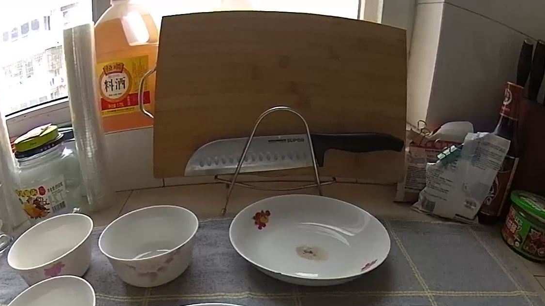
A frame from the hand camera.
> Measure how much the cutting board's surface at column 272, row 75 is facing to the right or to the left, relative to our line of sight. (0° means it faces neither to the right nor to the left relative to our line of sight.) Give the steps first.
Normal (right, down, forward): (0.06, -0.07, -1.00)
Result: 4 deg right.
